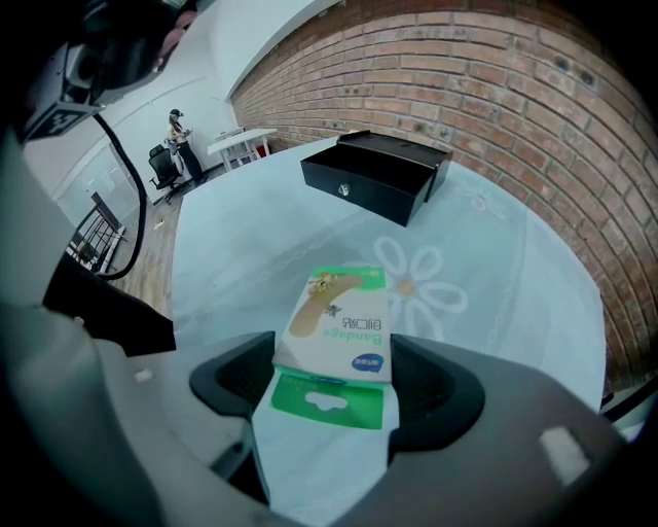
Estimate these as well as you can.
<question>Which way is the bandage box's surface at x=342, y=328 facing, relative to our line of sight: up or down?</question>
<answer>up</answer>
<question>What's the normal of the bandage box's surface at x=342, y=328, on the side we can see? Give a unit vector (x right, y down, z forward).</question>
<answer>[-0.11, -0.81, -0.57]</answer>
